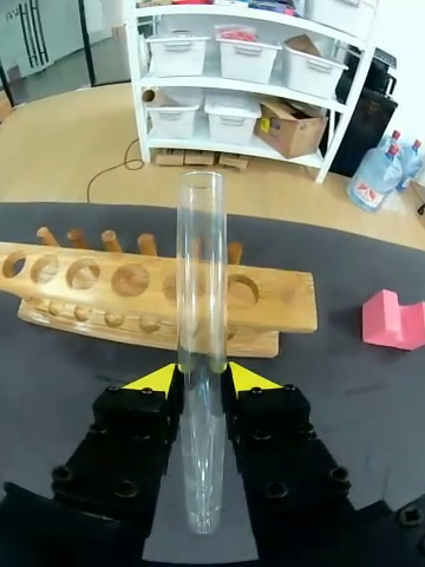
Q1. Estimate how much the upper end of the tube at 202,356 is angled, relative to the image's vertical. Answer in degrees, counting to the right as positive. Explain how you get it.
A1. Ends: upper 203,172; lower 204,533
Result: 0

